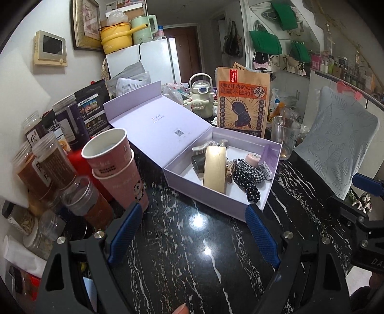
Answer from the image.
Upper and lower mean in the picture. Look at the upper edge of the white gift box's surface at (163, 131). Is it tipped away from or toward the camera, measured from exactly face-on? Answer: away
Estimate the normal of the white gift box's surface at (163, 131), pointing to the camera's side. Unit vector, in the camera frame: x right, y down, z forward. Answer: [0.24, -0.58, -0.78]
